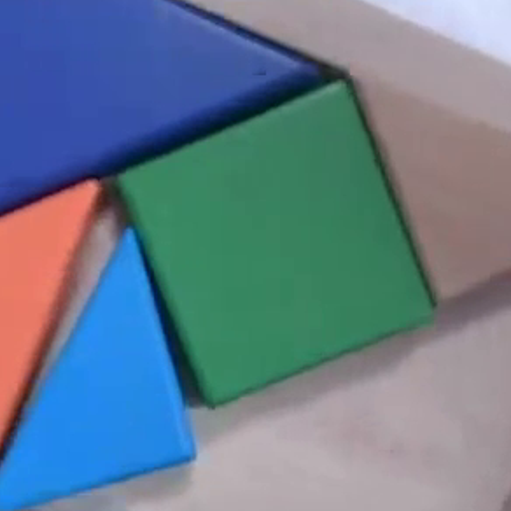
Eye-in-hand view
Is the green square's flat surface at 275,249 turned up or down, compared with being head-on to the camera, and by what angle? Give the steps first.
Normal (right, down, forward): [0.07, -0.14, -0.99]
Result: 9 deg up
